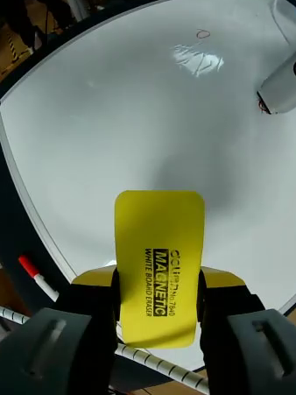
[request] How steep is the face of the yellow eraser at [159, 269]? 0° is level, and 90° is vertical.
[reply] 2°
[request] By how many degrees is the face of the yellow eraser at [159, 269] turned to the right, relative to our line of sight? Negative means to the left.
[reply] 0
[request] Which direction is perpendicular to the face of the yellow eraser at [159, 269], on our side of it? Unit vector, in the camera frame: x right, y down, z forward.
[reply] x=-0.07, y=-0.03, z=-1.00
